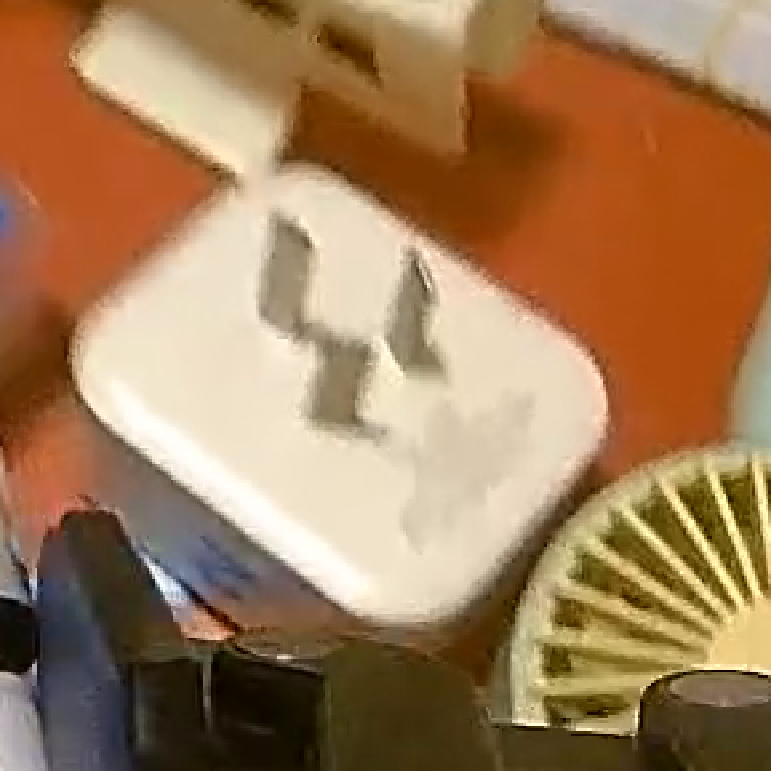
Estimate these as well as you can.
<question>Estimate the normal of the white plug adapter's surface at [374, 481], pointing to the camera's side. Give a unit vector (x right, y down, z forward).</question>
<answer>(0.09, -0.49, -0.87)</answer>
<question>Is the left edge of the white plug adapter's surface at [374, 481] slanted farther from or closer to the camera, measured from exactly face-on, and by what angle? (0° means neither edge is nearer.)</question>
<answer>Closer by 6 degrees.</answer>
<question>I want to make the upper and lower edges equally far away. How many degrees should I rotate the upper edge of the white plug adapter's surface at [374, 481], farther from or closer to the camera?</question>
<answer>Turn it closer to the camera by 27 degrees.</answer>
